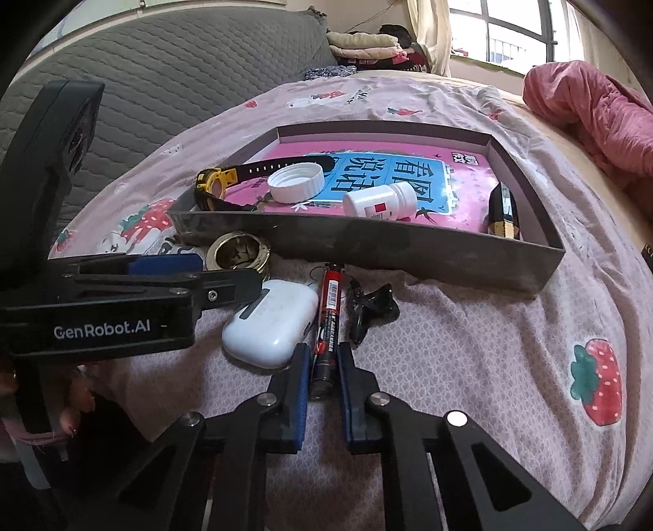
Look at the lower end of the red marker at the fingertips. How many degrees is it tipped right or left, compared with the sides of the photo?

left by 6 degrees

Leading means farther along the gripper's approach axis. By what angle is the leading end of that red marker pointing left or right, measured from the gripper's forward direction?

right by 7 degrees

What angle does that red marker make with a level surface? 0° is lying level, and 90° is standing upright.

6 degrees

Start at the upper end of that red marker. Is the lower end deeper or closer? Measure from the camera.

closer

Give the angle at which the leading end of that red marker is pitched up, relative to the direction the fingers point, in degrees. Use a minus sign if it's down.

33

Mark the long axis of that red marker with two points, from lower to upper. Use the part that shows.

(320, 401) and (334, 264)

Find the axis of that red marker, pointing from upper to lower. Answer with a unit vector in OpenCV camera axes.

[-0.09, 0.68, -0.73]

